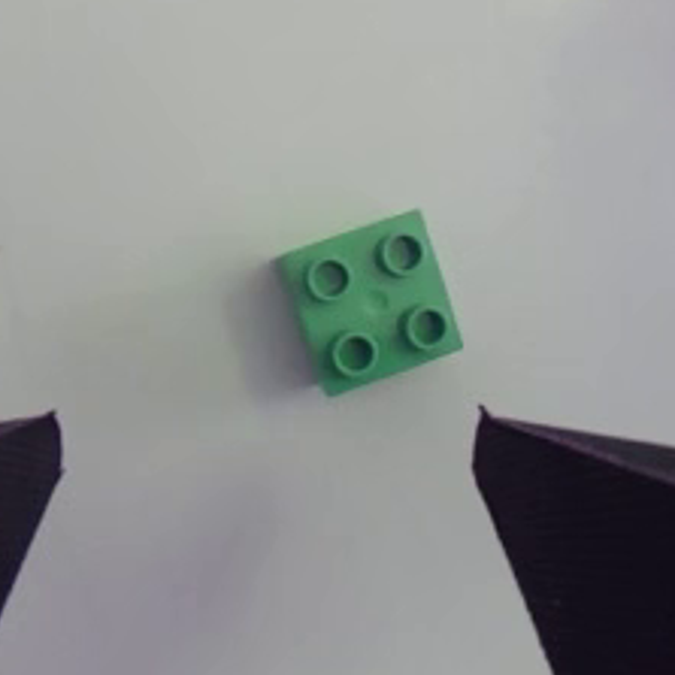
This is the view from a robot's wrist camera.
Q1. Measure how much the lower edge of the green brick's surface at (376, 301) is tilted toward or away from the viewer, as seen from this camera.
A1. 1 degree away

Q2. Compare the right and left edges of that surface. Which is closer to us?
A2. left

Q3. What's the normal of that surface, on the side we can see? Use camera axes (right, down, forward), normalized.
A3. x=0.12, y=0.07, z=-0.99

